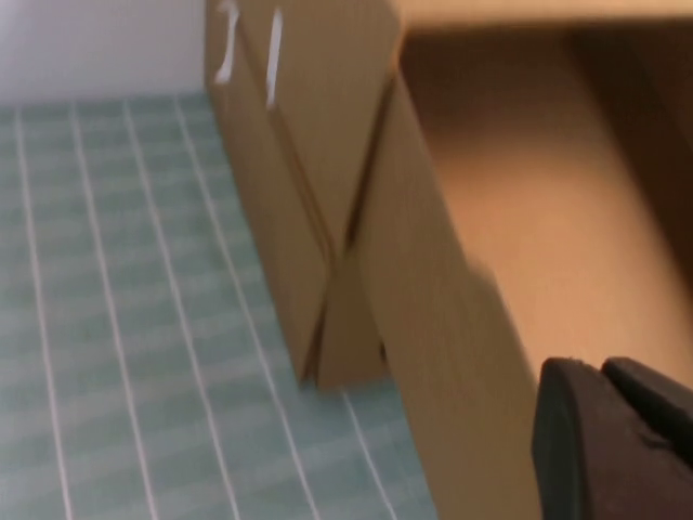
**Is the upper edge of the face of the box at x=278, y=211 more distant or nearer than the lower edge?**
Nearer.

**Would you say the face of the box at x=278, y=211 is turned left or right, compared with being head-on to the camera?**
Left.

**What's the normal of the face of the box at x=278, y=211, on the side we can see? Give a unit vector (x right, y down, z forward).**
x=-0.93, y=0.12, z=-0.34

